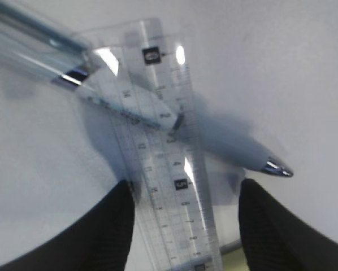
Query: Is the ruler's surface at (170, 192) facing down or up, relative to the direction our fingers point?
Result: Down.
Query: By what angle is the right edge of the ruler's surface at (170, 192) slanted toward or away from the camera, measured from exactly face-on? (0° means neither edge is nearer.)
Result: Toward by 3 degrees.
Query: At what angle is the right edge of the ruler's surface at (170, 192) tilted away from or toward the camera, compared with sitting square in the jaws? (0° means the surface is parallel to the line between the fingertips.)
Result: 0 degrees.
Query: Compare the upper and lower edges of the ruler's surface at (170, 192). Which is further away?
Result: Lower.
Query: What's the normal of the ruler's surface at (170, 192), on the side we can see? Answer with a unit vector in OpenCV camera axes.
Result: x=-0.05, y=0.54, z=-0.84
